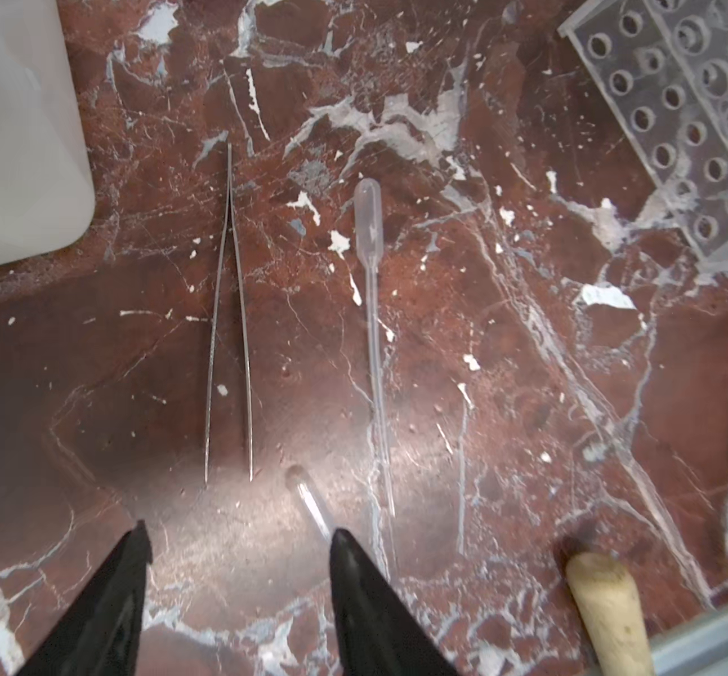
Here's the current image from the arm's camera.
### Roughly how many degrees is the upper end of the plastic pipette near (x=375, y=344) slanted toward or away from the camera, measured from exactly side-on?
toward by 5°

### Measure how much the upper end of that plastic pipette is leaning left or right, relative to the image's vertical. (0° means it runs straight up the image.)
left by 4°

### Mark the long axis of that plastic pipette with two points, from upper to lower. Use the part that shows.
(x=364, y=178) and (x=386, y=515)

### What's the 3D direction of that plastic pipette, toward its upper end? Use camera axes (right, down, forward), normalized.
[-0.07, -1.00, -0.06]

